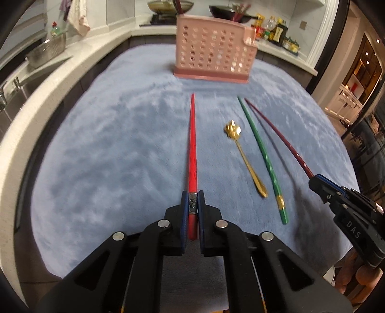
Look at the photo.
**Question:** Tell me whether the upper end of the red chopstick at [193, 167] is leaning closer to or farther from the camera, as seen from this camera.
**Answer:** farther from the camera

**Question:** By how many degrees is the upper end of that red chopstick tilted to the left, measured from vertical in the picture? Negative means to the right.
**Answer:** 0

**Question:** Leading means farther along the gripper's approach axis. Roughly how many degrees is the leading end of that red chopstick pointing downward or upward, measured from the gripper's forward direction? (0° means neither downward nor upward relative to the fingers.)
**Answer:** 28° upward

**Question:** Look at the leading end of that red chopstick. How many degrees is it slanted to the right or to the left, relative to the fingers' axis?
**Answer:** 0°

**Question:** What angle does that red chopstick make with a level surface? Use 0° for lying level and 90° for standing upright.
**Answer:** 14°

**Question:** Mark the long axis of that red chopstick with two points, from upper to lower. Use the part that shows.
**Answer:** [192, 93] and [193, 240]

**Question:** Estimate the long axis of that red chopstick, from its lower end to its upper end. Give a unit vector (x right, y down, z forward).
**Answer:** (0.00, -0.69, 0.73)

